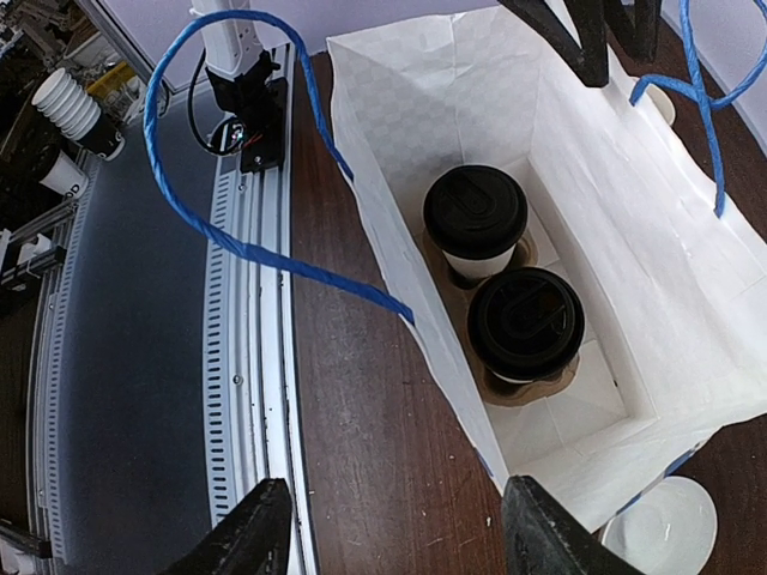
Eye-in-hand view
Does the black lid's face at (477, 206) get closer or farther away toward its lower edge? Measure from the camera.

Closer.

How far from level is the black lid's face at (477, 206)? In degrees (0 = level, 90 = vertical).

2 deg.

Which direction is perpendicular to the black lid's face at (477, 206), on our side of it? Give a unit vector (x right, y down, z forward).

(-0.22, -0.32, -0.92)

